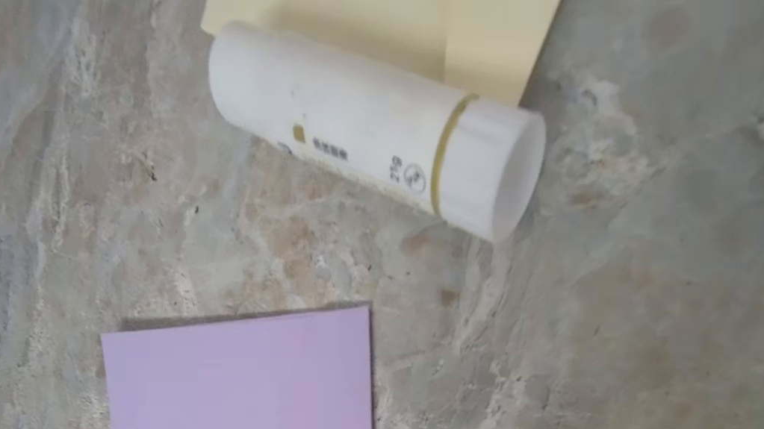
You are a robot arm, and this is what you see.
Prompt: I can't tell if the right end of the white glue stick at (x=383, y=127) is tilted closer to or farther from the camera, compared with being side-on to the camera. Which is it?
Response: closer

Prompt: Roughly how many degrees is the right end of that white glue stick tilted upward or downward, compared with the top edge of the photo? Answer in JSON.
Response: {"direction": "down", "degrees": 22}

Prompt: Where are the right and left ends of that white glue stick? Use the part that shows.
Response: (x=534, y=188) and (x=209, y=57)

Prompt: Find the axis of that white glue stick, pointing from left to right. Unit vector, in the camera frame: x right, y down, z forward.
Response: [0.77, 0.30, -0.56]

